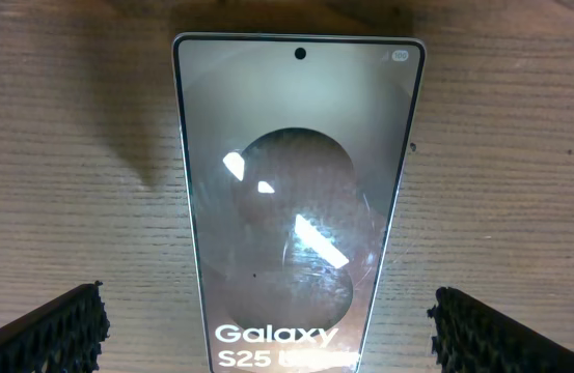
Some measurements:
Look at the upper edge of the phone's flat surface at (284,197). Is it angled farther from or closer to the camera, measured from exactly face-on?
Closer
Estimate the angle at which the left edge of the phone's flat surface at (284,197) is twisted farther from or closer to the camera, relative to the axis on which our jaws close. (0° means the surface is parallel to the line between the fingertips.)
Closer by 2°
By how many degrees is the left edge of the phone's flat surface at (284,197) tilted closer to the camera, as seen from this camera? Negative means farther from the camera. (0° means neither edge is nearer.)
3
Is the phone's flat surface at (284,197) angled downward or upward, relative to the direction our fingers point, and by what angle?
Down by 2°
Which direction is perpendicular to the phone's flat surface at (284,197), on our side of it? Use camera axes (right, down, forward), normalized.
x=0.05, y=0.47, z=-0.88
